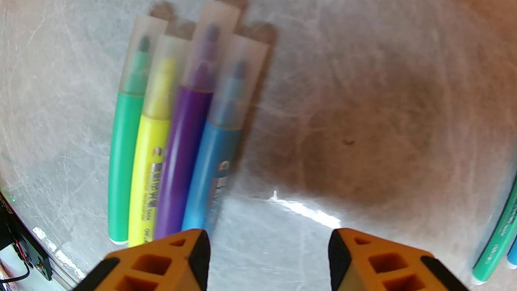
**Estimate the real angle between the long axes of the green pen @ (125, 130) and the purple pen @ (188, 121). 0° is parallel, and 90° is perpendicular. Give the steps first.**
Ends: lower (117, 244); upper (150, 16)
Axis, upper to lower (right, down, forward): [-0.28, 0.91, 0.30]
Other ends: upper (222, 2); lower (165, 241)
Other axis, lower to upper: [0.28, -0.92, -0.28]
Result: 1 degree

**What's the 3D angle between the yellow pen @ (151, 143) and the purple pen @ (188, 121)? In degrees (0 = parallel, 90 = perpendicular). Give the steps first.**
Ends: lower (139, 248); upper (176, 37)
Axis, upper to lower (right, down, forward): [-0.30, 0.89, 0.33]
Other ends: upper (222, 2); lower (165, 241)
Other axis, lower to upper: [0.28, -0.92, -0.28]
Result: 3 degrees

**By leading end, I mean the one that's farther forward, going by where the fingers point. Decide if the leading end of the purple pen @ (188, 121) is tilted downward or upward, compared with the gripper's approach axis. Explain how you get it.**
Ends: upper (222, 2); lower (165, 241)
Axis, lower to upper (right, down, forward): [0.28, -0.92, -0.28]
Fingers: [0.01, -0.60, 0.80]
Result: up

